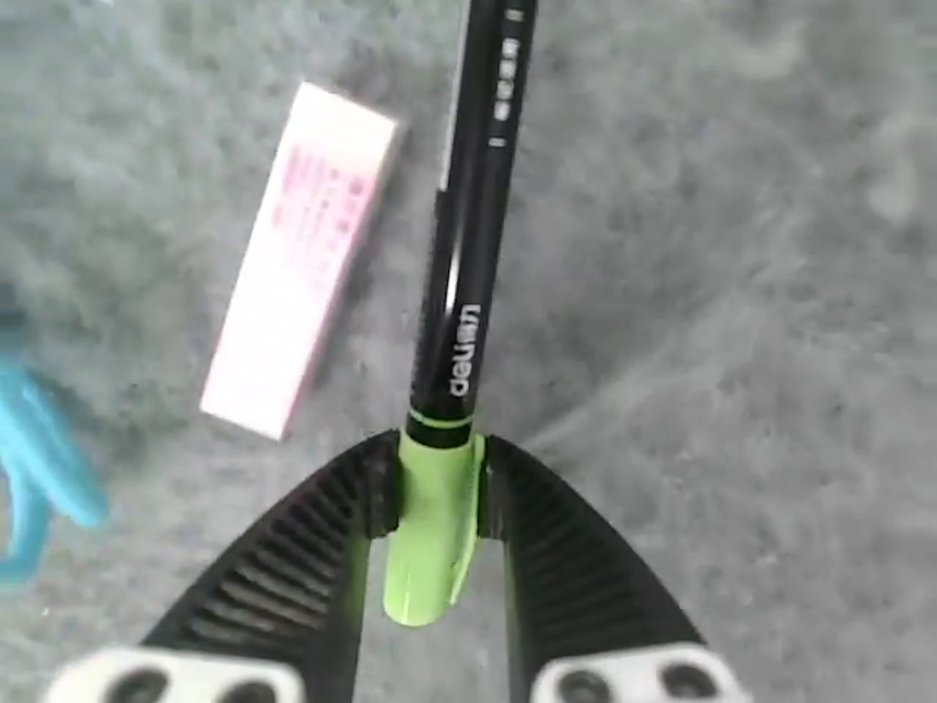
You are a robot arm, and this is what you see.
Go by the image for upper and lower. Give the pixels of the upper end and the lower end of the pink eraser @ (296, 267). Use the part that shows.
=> (351, 100) and (241, 431)
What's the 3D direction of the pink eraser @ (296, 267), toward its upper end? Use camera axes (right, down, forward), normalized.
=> x=0.39, y=-0.85, z=-0.35
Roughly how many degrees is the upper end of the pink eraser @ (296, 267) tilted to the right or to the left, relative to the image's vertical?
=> 18° right
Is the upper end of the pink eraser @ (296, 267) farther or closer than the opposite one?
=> closer
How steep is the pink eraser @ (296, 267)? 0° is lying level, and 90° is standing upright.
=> 0°
